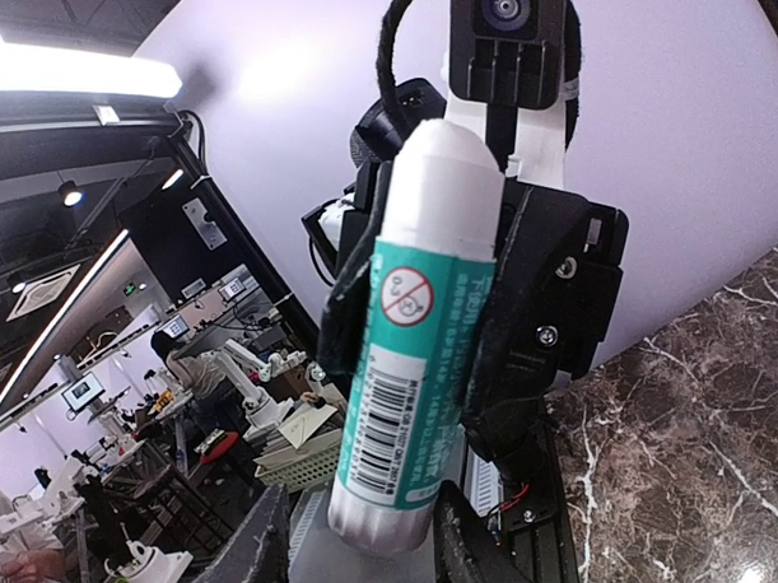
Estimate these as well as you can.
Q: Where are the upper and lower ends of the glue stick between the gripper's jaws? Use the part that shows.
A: (453, 121) and (372, 553)
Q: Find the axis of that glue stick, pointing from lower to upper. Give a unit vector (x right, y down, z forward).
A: x=0.16, y=-0.98, z=-0.15
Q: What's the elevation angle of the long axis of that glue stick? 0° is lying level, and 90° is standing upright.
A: 47 deg.
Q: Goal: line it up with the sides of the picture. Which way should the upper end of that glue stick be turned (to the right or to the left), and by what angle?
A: Turn it 11 deg to the left.
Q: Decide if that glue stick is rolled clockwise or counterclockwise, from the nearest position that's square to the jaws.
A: Clockwise.
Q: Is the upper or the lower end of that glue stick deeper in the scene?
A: The lower end.
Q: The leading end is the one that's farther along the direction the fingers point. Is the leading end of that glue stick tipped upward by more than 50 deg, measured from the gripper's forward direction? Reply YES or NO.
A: YES
